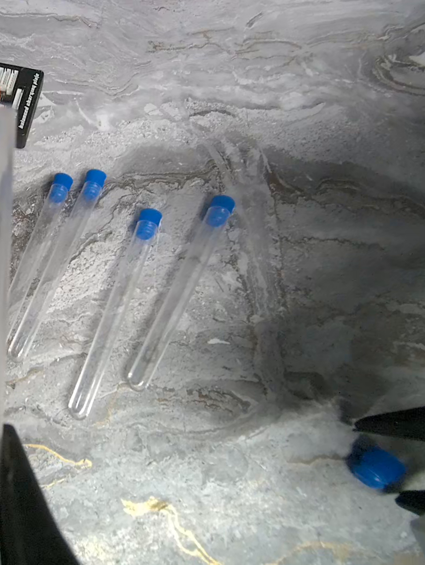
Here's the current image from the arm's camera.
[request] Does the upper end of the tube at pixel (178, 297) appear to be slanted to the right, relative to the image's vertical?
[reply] Yes
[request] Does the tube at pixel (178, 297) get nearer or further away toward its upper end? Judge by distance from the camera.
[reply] Further away
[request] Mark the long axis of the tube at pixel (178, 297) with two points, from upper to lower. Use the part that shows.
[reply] (227, 196) and (133, 389)
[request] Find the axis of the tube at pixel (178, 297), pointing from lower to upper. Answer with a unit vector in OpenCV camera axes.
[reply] [0.34, -0.82, 0.45]
